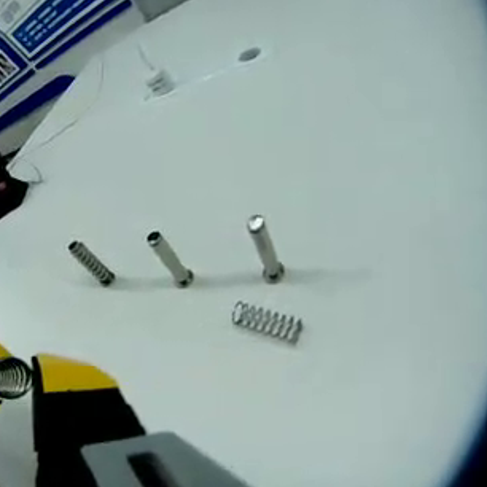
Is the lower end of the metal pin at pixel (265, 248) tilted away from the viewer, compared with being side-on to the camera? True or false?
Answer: true
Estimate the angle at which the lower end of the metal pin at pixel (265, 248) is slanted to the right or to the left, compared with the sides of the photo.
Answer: 20° to the right
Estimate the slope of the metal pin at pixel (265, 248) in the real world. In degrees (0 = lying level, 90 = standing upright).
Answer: 90°
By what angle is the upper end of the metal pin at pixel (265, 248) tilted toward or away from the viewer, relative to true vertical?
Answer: 0°
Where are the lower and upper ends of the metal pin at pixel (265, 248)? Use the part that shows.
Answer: (277, 281) and (252, 216)
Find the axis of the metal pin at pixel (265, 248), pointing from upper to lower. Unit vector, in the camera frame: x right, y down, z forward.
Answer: (0.31, 0.59, 0.75)
